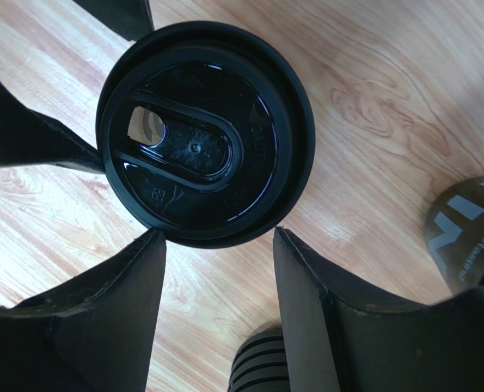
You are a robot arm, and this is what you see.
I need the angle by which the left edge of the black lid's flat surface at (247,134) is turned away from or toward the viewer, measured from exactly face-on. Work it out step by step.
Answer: Normal (right, down, forward): (-0.09, 0.25, -0.96)
Result: 4 deg away from the viewer
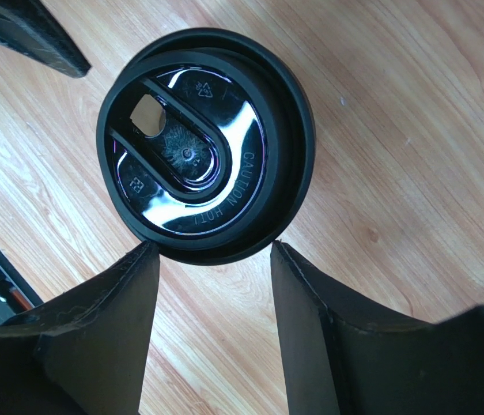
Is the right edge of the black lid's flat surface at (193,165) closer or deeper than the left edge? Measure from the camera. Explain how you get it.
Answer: Normal (right, down, forward): (-0.27, 0.16, -0.95)
Result: closer
